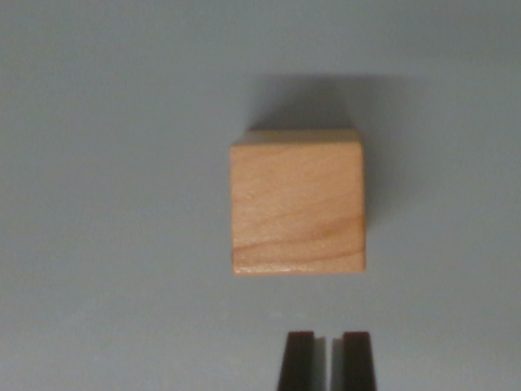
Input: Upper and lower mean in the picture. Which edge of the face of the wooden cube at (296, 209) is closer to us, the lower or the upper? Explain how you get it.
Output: Normal (right, down, forward): (-0.10, 0.20, -0.97)
Result: Upper.
